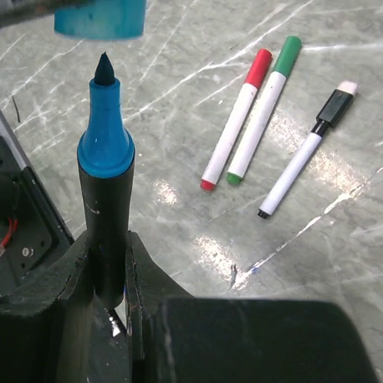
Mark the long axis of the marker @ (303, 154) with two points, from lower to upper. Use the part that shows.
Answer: (261, 217) and (352, 82)
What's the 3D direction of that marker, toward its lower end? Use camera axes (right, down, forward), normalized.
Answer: (-0.52, 0.85, 0.10)
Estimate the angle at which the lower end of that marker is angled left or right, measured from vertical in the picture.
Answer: 34° left.
